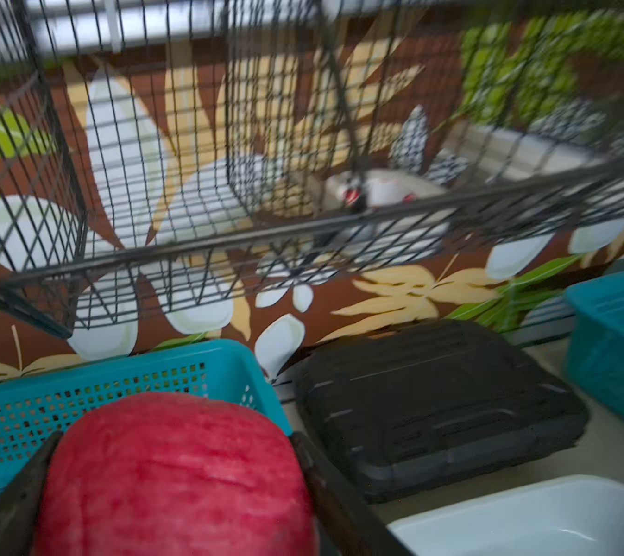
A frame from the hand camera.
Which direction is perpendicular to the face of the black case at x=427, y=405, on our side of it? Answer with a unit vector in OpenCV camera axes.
x=0.13, y=-0.80, z=-0.58
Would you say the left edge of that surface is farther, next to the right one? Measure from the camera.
No
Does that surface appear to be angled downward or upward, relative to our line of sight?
Upward
